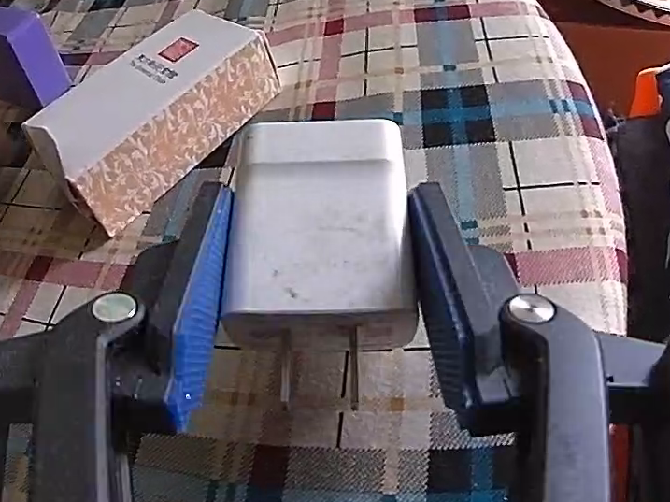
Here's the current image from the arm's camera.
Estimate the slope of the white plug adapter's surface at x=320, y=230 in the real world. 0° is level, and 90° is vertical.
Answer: 11 degrees.
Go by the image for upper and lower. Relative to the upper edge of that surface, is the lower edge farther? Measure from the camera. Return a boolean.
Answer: False
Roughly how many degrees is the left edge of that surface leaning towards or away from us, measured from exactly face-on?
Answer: 2 degrees away.
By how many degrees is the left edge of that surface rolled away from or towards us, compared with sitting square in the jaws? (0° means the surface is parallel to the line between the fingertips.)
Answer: 2 degrees away.
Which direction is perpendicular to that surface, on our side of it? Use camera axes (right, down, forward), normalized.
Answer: (-0.01, -0.47, -0.88)
